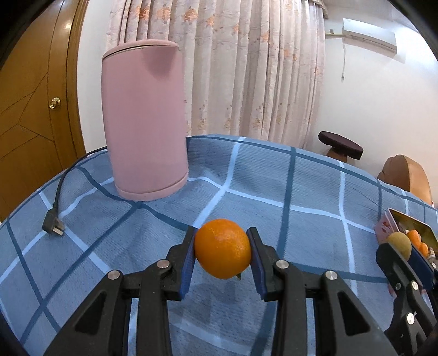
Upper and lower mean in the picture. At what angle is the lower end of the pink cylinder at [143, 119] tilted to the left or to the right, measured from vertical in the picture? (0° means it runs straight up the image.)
To the right by 4°.
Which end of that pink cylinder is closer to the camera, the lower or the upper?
The upper end.
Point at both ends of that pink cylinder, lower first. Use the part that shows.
[155, 199] and [143, 40]
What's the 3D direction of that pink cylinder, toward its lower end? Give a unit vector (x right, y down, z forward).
x=-0.05, y=0.86, z=0.51
